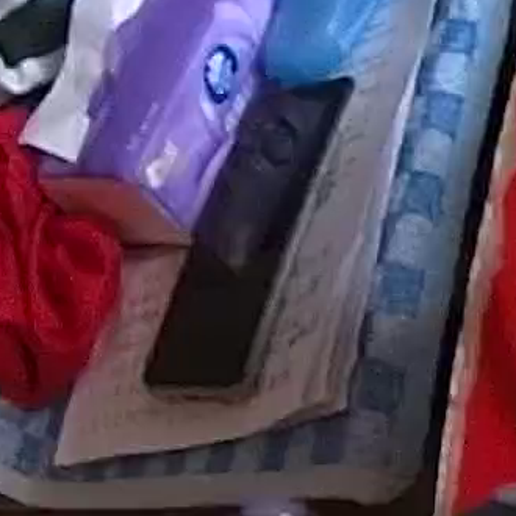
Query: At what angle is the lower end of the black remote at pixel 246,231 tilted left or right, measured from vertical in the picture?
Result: left by 22°
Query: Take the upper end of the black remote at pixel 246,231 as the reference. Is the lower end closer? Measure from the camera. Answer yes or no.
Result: yes
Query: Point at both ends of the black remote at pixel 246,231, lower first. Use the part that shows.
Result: 183,404 and 320,62
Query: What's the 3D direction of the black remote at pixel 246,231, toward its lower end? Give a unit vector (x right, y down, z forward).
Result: (-0.36, 0.82, -0.45)
